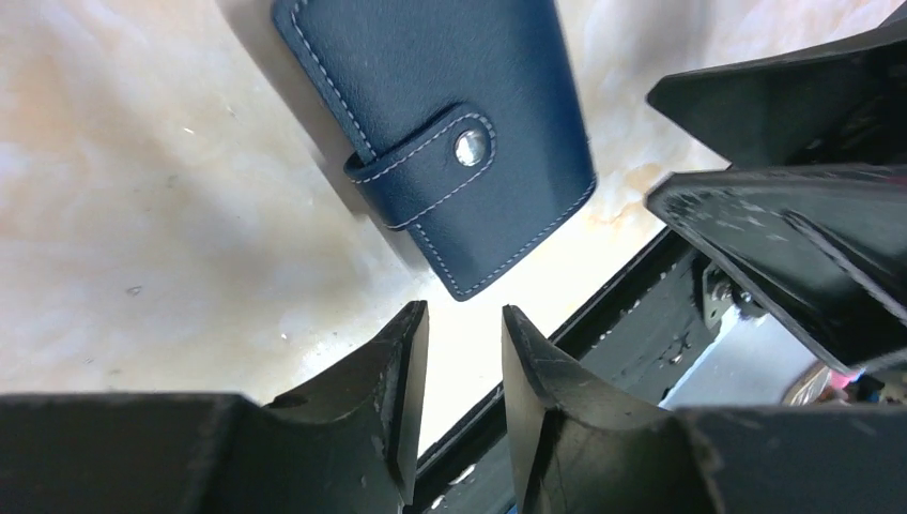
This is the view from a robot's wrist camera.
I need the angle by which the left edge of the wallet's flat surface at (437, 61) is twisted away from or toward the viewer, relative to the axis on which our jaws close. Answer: toward the viewer by 34 degrees
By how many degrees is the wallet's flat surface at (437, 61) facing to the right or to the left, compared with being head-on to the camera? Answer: to the right by 32 degrees
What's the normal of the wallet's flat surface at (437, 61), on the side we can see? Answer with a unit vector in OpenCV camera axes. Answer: [0.55, 0.36, -0.76]
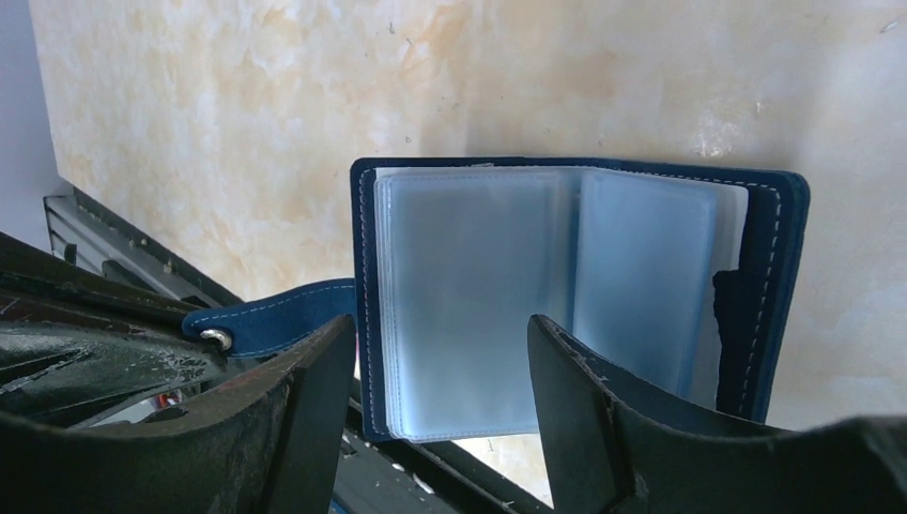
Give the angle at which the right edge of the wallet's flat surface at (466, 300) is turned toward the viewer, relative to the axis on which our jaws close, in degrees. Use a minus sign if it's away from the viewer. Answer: 0
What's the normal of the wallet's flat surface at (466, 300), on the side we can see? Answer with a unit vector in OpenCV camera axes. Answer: [0.01, 0.21, -0.98]
